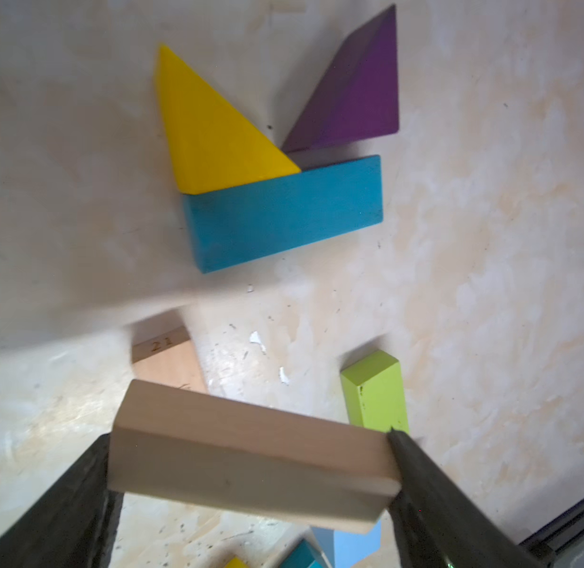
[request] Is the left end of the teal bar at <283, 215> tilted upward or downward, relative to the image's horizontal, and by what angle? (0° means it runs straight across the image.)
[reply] 17° down
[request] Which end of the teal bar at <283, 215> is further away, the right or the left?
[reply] right
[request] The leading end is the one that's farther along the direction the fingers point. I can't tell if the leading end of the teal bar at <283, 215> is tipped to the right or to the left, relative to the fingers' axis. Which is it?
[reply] right
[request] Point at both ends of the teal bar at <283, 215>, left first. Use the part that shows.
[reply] <190, 243> and <384, 183>
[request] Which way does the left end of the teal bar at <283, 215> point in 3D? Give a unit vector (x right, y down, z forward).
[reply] [-0.86, 0.32, -0.40]
